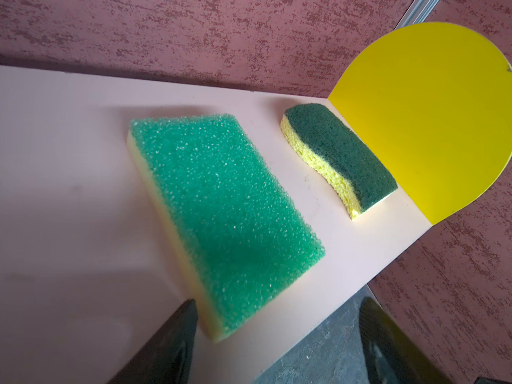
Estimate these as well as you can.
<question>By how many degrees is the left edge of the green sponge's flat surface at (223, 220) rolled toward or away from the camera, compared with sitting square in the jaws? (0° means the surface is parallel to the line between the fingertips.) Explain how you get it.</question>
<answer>Normal (right, down, forward): x=0.34, y=-0.56, z=-0.75
Line between the fingertips: x=1.00, y=0.00, z=-0.08
Result: toward the camera by 24 degrees</answer>
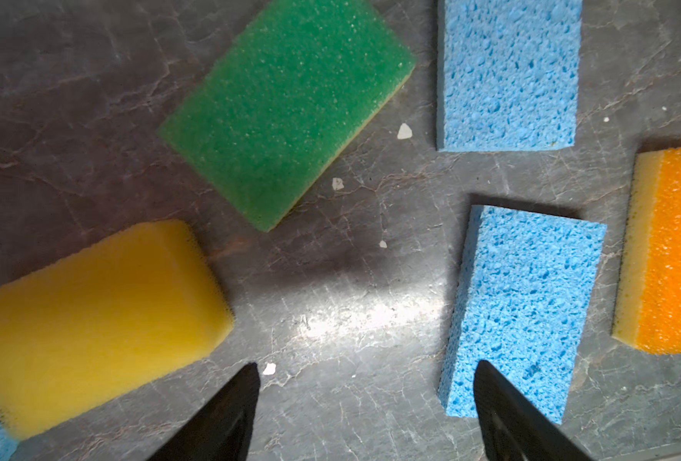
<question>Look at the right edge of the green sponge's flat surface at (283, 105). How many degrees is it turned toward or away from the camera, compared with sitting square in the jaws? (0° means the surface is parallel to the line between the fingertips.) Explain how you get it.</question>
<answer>Normal (right, down, forward): x=-0.02, y=0.11, z=-0.99
Line between the fingertips: x=1.00, y=0.00, z=-0.09
Result: away from the camera by 4 degrees</answer>
